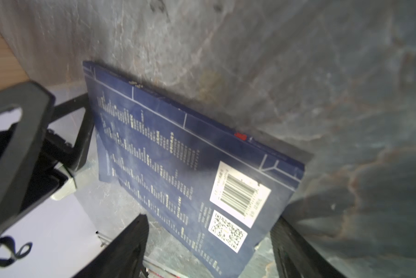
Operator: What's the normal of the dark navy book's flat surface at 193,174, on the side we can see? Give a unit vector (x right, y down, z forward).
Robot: x=-0.54, y=0.39, z=-0.74
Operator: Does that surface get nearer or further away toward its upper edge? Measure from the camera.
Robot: Nearer
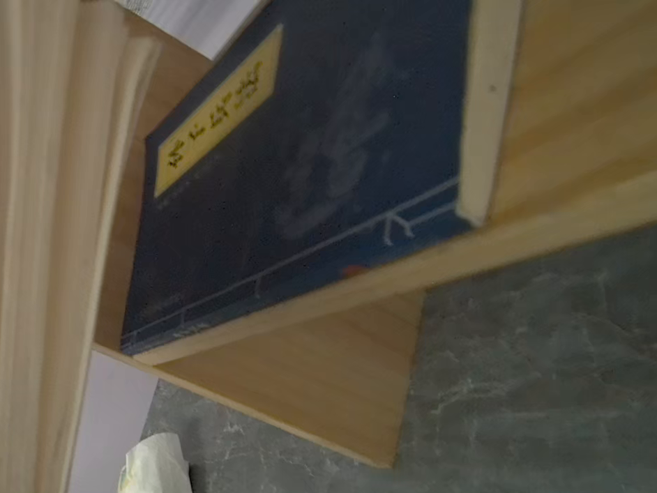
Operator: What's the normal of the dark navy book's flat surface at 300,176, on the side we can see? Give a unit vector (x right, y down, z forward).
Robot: x=-0.70, y=-0.35, z=-0.62
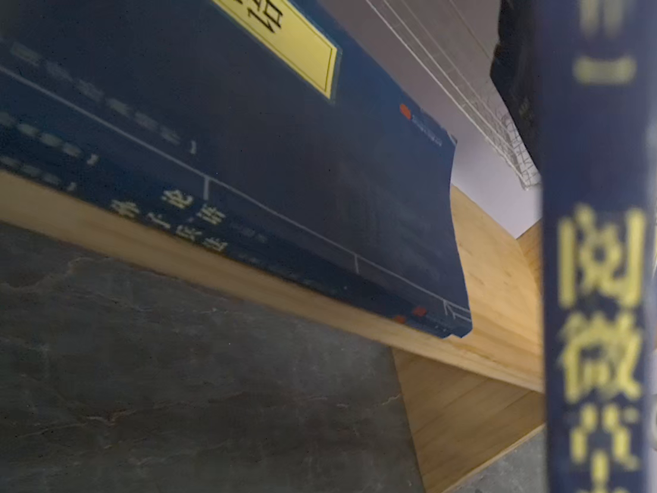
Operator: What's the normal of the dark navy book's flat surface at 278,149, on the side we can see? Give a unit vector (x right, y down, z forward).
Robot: x=0.59, y=-0.47, z=-0.66
